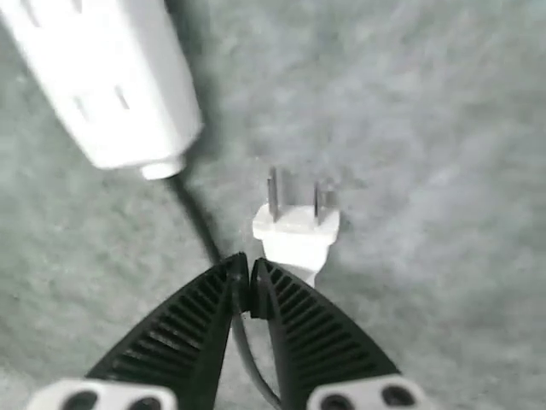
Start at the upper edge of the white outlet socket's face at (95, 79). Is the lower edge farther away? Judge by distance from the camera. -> yep
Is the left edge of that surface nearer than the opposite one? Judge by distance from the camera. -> nope
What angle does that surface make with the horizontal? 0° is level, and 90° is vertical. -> 6 deg
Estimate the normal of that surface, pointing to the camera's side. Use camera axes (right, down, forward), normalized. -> [-0.15, 0.59, -0.79]
